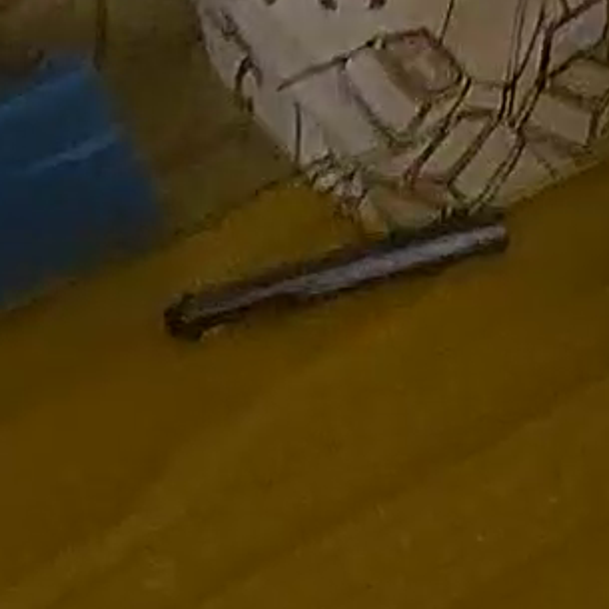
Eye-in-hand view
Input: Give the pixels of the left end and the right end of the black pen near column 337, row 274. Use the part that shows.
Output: column 165, row 323 and column 508, row 228
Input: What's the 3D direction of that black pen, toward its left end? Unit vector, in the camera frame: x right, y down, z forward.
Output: [-0.96, 0.28, -0.02]
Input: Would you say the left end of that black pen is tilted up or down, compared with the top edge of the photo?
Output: down
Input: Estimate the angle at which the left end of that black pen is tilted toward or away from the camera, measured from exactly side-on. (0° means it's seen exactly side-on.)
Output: toward the camera by 3 degrees
